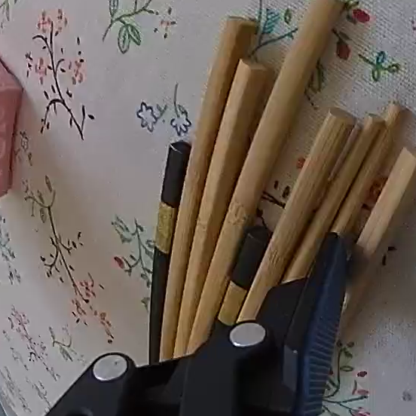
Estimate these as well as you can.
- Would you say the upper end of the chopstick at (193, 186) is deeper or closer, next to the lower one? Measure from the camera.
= closer
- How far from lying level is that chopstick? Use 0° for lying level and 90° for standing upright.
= 1°
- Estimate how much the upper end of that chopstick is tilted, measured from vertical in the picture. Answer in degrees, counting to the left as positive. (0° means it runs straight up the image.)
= -12
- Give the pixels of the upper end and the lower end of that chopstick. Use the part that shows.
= (240, 16) and (165, 359)
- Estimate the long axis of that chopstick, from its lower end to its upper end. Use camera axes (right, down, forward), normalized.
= x=0.21, y=-0.82, z=-0.54
